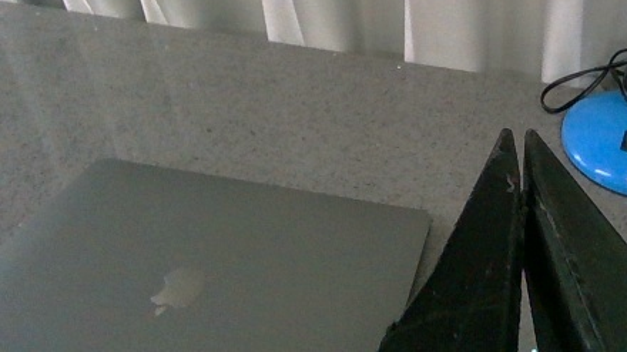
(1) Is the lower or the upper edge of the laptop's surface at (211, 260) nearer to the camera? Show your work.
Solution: Normal (right, down, forward): (-0.15, -0.71, -0.69)
Result: lower
